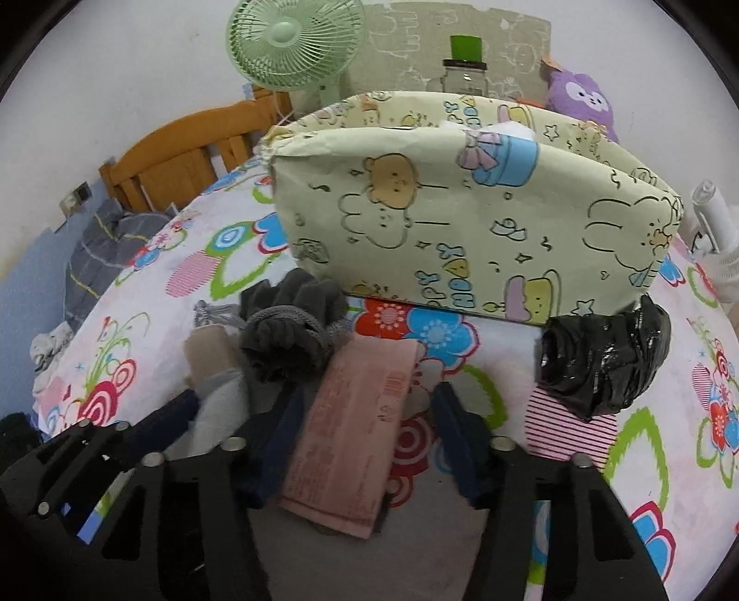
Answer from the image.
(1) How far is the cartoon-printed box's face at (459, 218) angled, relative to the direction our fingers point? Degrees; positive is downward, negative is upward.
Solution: 38
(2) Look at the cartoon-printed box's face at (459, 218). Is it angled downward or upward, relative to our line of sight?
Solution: downward
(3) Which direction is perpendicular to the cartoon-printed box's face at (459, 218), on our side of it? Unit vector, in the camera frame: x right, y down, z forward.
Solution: (-0.24, 0.74, -0.63)
